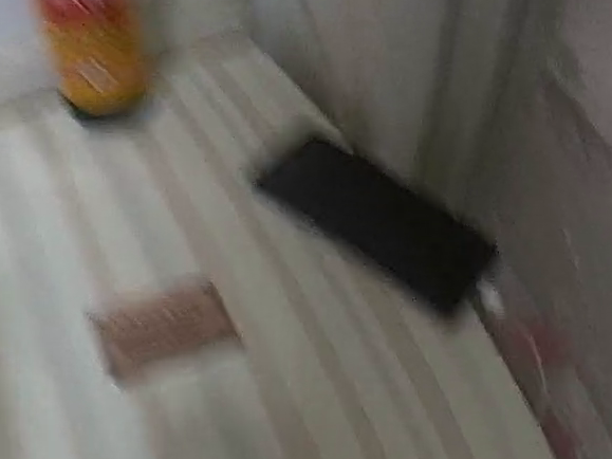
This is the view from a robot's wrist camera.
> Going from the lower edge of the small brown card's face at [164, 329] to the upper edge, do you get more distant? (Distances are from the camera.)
yes
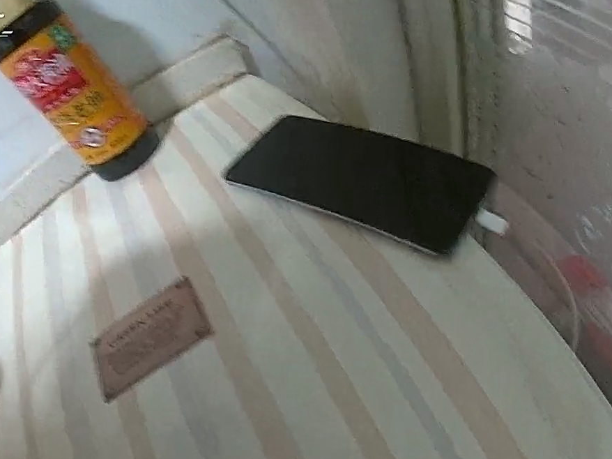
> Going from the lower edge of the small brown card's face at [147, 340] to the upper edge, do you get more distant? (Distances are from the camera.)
yes
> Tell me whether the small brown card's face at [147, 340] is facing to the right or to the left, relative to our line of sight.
left
